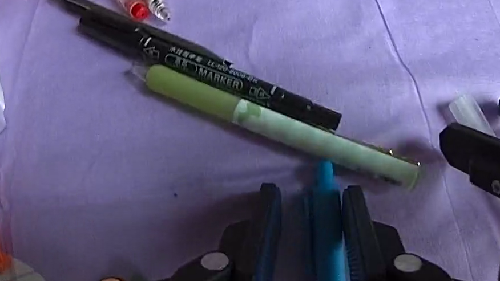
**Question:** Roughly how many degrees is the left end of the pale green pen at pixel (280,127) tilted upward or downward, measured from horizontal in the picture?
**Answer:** Up by 20°

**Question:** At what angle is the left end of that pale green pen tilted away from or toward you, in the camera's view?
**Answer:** Away by 8°

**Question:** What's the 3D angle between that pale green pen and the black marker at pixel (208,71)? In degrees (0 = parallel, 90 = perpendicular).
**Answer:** 3°

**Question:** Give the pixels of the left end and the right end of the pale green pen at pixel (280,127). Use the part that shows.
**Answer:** (143,74) and (419,177)

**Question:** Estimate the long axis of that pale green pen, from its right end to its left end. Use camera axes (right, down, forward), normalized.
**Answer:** [-0.92, -0.35, 0.18]

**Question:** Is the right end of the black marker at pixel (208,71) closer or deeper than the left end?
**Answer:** Closer

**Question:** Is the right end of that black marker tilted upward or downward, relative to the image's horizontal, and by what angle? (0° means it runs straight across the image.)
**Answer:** Down by 22°

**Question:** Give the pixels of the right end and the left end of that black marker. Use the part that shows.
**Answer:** (339,123) and (80,19)

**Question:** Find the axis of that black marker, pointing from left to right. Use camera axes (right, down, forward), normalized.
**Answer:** [0.90, 0.38, -0.23]

